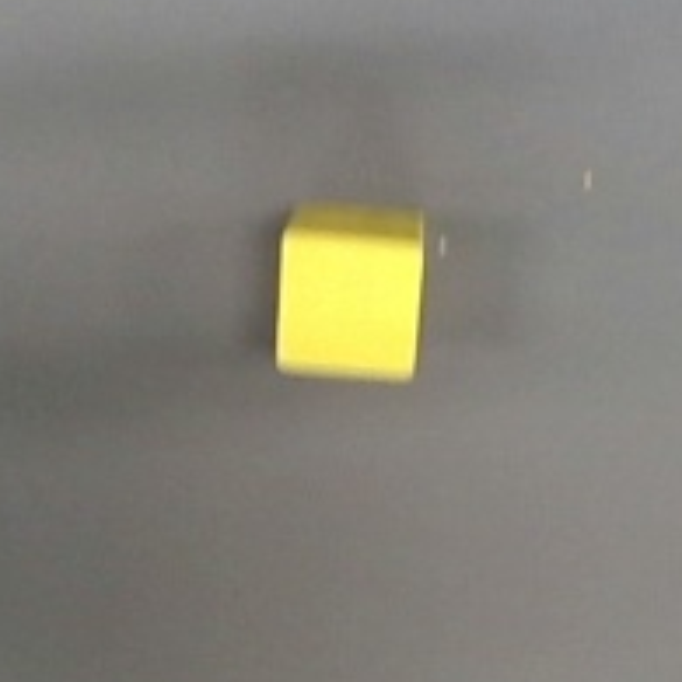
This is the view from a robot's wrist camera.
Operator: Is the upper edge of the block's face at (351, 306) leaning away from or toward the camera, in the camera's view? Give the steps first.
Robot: Normal (right, down, forward): x=-0.13, y=0.32, z=-0.94
Result: Toward the camera
